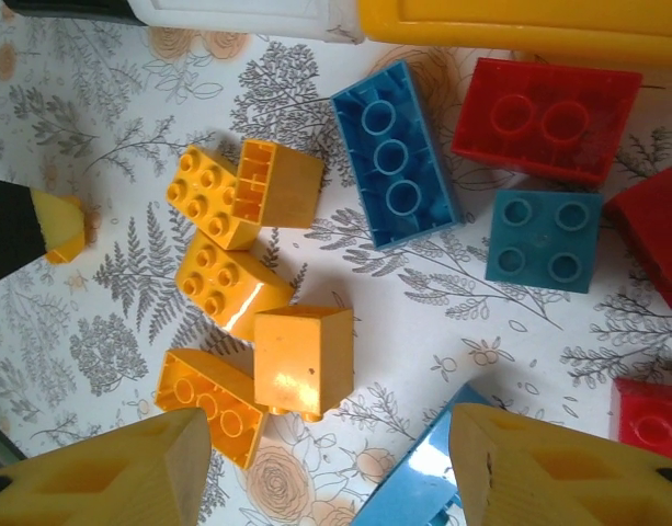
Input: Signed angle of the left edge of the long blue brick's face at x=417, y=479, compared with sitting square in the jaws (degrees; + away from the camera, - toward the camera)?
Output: 29
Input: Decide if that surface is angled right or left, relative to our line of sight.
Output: Left
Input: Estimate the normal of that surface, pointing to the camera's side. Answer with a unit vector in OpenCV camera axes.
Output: [-0.45, 0.02, -0.89]
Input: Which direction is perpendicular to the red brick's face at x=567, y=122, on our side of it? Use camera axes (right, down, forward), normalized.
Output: [-0.52, 0.12, -0.85]
